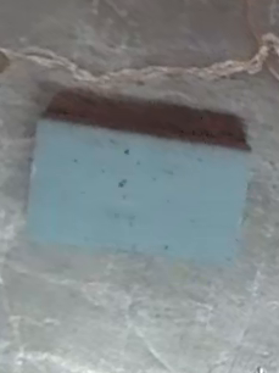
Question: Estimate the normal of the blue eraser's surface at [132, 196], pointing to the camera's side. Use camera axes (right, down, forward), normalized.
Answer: x=-0.01, y=0.20, z=-0.98

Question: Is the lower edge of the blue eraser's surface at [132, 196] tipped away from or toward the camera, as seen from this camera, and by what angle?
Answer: Away by 12 degrees

